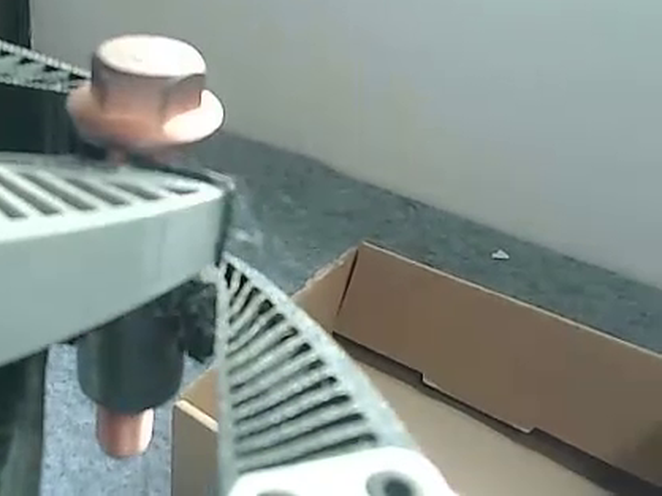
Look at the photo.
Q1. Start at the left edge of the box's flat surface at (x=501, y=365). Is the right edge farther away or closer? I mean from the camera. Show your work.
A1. Normal (right, down, forward): x=-0.42, y=0.08, z=-0.90
Result: Closer

